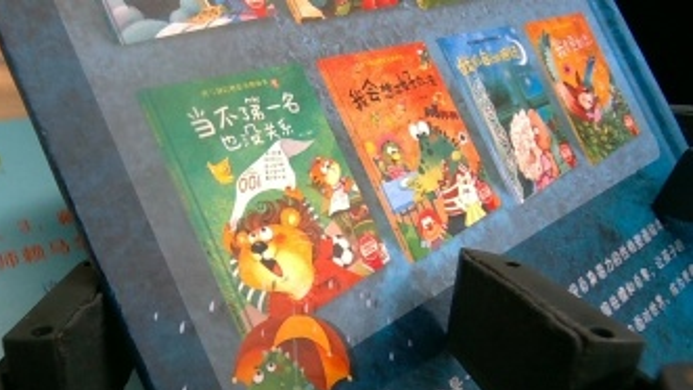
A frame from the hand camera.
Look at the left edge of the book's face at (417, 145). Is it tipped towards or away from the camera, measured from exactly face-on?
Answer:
towards the camera
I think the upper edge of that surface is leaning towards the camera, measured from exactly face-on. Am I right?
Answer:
no
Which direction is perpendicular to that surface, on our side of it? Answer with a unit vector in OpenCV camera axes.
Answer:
x=0.54, y=-0.31, z=-0.78
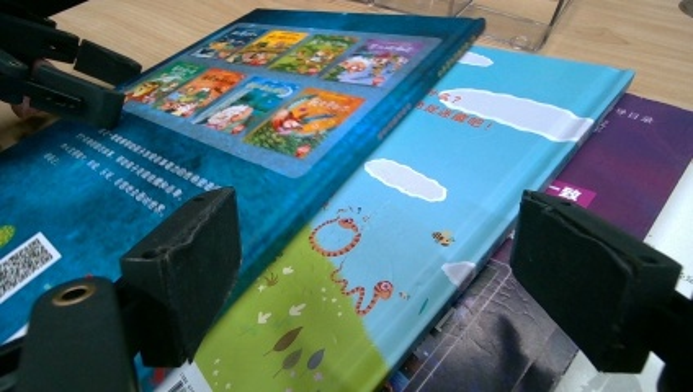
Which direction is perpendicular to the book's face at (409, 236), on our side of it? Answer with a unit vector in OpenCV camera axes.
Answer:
x=-0.20, y=-0.68, z=-0.70
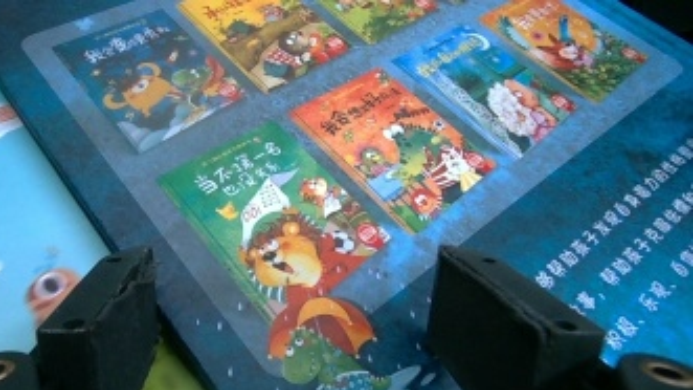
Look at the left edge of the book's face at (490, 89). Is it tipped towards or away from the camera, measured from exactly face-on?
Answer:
towards the camera
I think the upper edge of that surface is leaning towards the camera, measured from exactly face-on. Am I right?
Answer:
no
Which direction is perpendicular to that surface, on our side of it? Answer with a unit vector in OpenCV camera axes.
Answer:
x=0.27, y=-0.57, z=-0.78
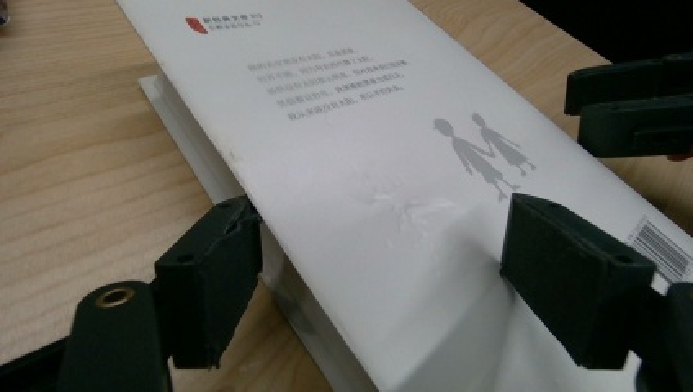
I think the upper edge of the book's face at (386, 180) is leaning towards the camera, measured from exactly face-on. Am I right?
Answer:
no
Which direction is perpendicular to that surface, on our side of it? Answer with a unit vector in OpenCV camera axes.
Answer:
x=0.28, y=-0.54, z=-0.80
